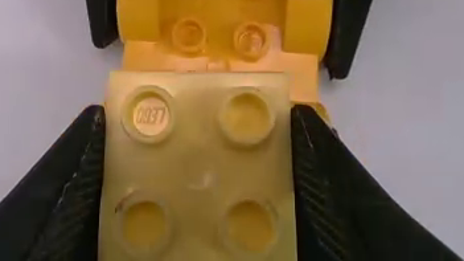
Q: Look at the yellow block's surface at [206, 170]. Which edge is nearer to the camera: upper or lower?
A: Upper
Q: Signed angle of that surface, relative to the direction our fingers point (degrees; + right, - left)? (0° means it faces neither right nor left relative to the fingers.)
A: -2
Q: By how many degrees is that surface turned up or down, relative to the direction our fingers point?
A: Up by 41°
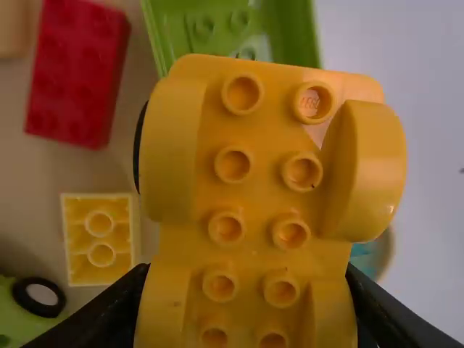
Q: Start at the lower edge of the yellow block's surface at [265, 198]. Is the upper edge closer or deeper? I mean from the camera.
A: Closer
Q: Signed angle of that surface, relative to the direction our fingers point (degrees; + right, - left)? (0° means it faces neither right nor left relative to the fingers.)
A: 1
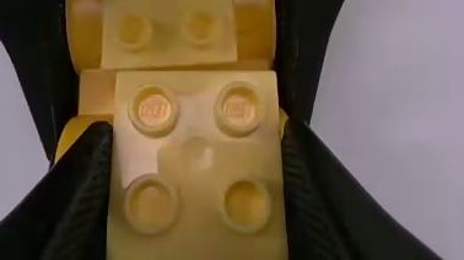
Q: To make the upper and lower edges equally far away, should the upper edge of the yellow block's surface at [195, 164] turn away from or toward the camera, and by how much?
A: Turn it toward the camera by 3°
